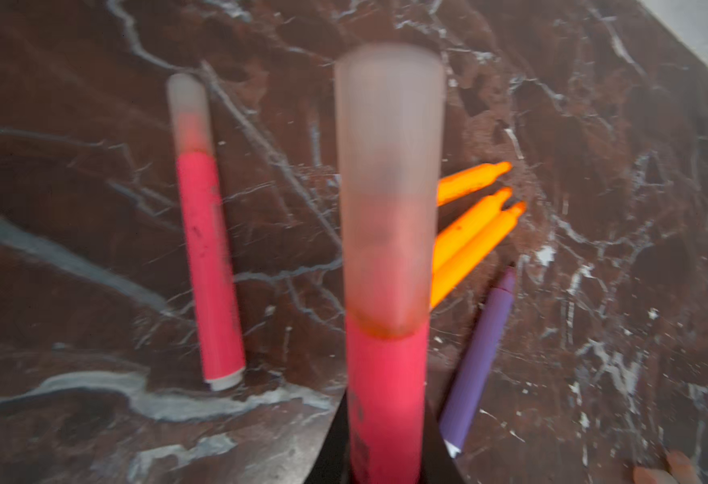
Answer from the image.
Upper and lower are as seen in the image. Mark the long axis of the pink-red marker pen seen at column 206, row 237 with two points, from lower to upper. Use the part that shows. column 227, row 388 and column 184, row 73
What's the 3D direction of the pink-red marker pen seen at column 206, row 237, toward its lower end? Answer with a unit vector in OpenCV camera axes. (0.19, 0.98, -0.11)
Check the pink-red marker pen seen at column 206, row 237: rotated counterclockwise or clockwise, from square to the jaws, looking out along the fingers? CCW
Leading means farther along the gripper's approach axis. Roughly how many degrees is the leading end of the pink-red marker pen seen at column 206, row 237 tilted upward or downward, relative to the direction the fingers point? Up by 58°
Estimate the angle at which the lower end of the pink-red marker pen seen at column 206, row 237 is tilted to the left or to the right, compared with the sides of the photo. Right by 8°
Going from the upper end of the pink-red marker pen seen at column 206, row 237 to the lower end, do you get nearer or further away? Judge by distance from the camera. Nearer
